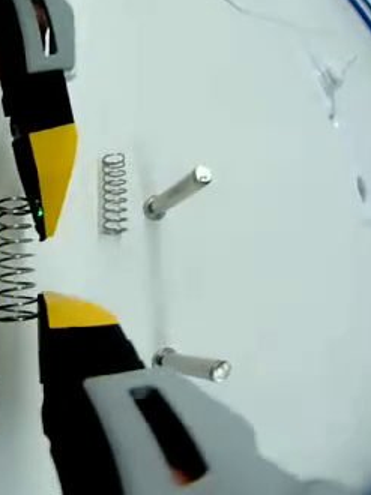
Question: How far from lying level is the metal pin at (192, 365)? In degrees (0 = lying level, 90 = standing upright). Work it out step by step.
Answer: Ends: right (229, 374); left (154, 355)
Axis, left to right (right, down, forward): x=0.55, y=-0.15, z=-0.82
Up: x=0.56, y=-0.19, z=-0.81
Result: 88 degrees

